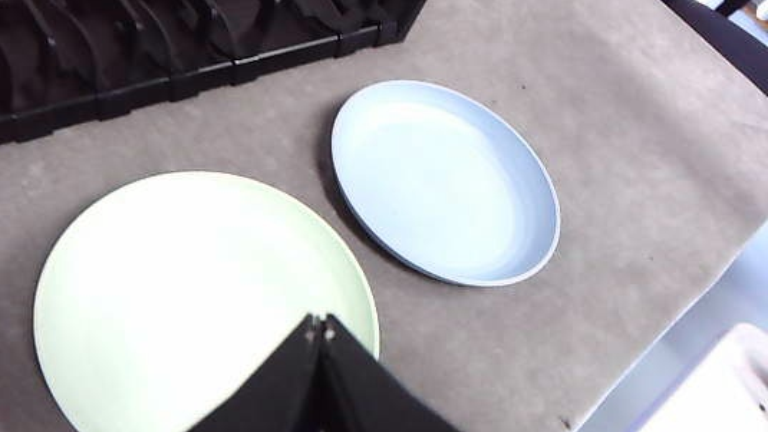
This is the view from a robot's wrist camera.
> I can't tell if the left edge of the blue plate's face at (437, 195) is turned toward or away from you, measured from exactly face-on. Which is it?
Toward me.
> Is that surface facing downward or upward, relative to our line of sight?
Upward.
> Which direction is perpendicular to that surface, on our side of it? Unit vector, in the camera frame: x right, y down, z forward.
x=0.41, y=-0.54, z=-0.73
